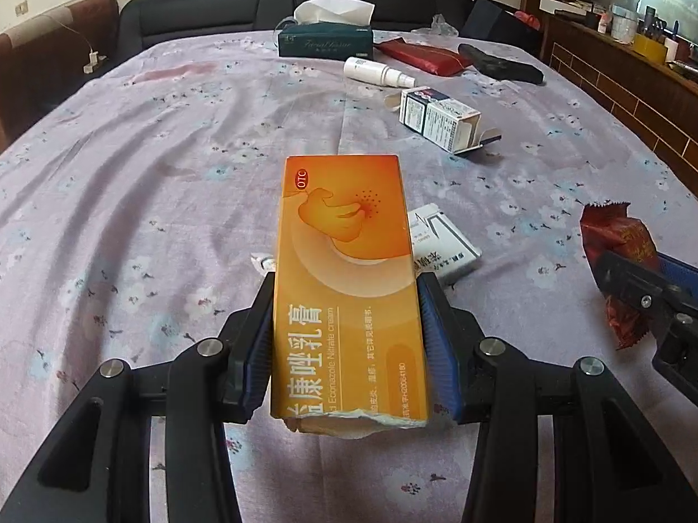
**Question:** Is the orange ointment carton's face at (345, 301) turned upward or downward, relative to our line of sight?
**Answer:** up

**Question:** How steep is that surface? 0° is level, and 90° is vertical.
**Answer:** 14°

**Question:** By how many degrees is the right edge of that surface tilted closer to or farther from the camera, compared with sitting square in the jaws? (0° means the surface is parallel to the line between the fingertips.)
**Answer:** farther by 1°

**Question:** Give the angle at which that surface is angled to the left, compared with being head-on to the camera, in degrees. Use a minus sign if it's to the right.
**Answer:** -1

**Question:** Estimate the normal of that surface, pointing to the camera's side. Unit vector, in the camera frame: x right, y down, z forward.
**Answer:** x=0.03, y=-0.45, z=-0.89

